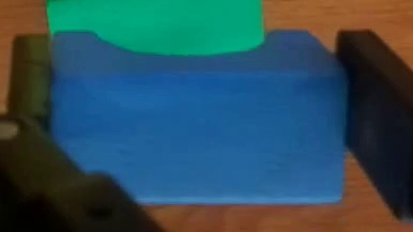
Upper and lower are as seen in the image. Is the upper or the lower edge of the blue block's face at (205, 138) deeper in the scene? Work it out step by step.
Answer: Normal (right, down, forward): x=0.17, y=0.25, z=-0.95
Result: lower
